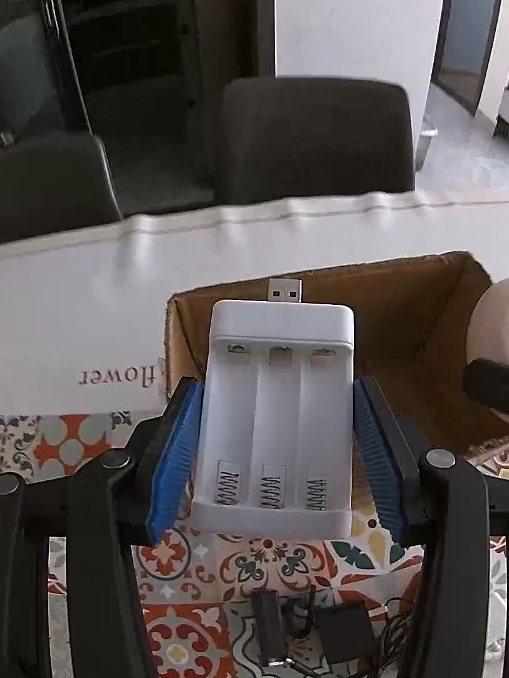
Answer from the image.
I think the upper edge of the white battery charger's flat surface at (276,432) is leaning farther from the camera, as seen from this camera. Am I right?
Yes

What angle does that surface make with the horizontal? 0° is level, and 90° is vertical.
10°

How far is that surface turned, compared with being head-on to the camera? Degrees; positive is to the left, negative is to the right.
0

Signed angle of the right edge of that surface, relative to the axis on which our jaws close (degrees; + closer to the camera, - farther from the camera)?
1

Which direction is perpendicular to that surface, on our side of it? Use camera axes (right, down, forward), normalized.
x=-0.05, y=-0.38, z=-0.92

